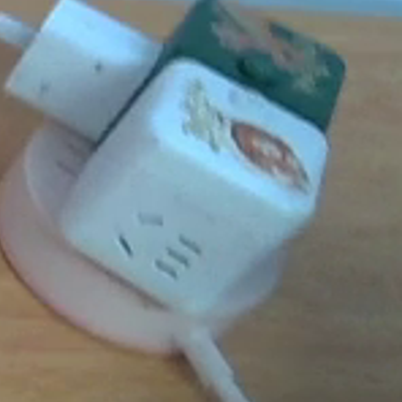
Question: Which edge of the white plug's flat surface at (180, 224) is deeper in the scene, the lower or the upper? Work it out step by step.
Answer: Normal (right, down, forward): (-0.13, 0.61, -0.78)
Result: Lower

